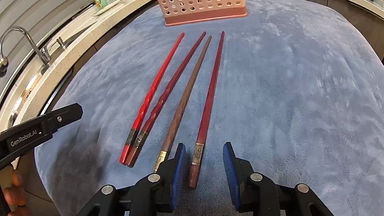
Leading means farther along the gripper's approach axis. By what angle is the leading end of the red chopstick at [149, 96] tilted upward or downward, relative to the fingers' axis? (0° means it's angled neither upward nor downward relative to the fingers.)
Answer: upward by 40°
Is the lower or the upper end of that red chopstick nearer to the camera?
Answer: the lower end
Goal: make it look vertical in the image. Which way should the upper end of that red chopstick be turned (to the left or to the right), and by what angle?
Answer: turn it to the left by 25°
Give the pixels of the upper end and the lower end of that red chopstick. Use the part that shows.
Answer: [184, 32] and [122, 163]
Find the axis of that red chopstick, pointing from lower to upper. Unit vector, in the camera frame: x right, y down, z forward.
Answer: x=0.22, y=-0.80, z=0.55
